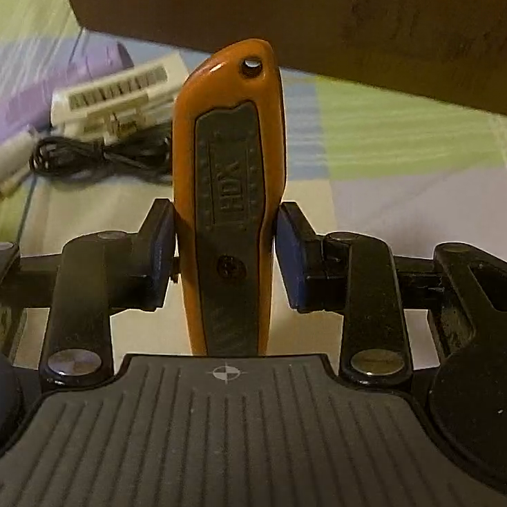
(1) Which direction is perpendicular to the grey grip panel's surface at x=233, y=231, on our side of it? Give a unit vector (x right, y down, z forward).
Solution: (0.00, 0.42, -0.91)
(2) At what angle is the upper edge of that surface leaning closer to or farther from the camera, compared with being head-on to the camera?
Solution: closer by 22°
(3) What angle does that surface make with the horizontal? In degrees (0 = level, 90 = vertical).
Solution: 52°
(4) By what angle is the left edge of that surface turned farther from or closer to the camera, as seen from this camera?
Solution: farther by 2°
